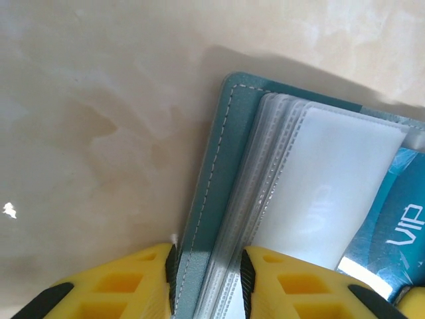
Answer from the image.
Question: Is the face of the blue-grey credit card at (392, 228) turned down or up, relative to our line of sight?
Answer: Down

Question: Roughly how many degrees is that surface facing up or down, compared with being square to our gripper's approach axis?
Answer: Up by 8°

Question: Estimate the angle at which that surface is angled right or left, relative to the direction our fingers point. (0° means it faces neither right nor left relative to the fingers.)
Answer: Right by 10°

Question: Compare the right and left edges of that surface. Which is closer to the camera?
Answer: Left

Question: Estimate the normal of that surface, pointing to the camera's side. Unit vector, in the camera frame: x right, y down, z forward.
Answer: (0.18, 0.30, -0.94)

